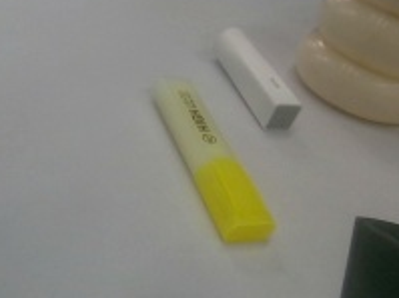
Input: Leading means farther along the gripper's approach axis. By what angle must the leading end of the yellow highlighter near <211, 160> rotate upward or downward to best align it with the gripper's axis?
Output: turn it down by 32 deg
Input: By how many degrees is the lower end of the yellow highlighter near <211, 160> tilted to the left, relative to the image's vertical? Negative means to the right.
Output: -28
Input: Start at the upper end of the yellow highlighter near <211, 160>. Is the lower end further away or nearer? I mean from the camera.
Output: nearer
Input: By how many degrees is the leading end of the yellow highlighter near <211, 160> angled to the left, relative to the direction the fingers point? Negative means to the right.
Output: 14
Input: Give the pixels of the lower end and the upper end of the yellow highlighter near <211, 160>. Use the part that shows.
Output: <255, 244> and <166, 77>
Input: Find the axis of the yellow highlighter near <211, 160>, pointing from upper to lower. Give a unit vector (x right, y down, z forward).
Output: (0.34, 0.65, -0.68)
